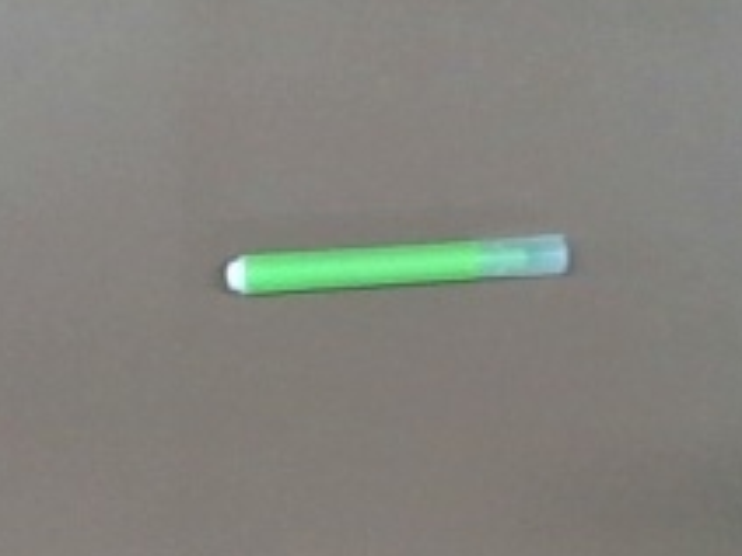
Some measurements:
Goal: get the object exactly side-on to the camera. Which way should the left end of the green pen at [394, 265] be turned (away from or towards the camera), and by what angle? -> Turn it 5° away from the camera
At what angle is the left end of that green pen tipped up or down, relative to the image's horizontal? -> 3° down
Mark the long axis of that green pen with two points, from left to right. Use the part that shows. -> [225, 276] and [569, 255]
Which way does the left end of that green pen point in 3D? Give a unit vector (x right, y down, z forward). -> (-1.00, 0.06, -0.07)
